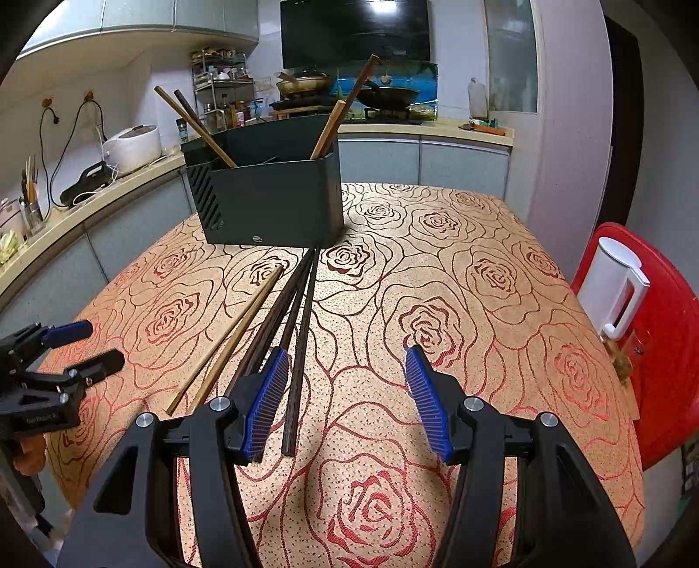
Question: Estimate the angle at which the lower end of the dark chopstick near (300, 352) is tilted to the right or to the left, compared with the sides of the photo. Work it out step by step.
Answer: Ends: lower (287, 456); upper (317, 248)
Result: 8 degrees left

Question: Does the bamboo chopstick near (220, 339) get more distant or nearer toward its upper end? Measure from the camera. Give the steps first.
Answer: Ends: upper (281, 266); lower (166, 413)
Axis, lower to upper (right, down, forward): (0.31, -0.59, 0.74)
Result: More distant

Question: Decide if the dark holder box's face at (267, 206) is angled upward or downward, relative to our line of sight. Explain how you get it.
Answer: Normal (right, down, forward): (-0.23, 0.62, -0.75)
Result: Down

